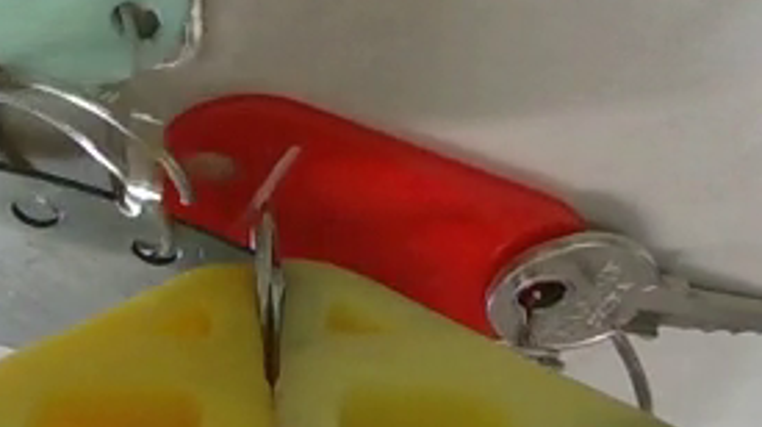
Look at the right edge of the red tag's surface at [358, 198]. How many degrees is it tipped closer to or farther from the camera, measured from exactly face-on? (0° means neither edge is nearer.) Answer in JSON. {"direction": "farther", "degrees": 6}
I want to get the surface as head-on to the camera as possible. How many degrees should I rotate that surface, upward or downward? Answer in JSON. {"turn": "up", "degrees": 45}
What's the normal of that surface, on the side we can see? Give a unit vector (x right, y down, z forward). (0.09, 0.71, -0.70)
